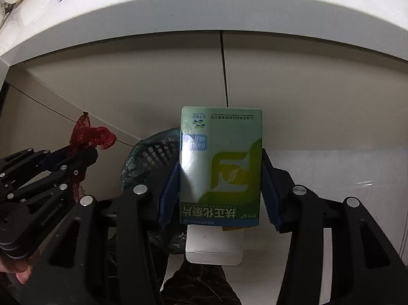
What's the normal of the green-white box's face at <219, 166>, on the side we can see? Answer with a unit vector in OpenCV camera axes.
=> (-0.10, 0.08, -0.99)
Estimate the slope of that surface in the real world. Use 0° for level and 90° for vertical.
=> 11°
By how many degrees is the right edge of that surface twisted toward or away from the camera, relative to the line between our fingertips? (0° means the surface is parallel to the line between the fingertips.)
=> 0°
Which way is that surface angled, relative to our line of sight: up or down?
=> down
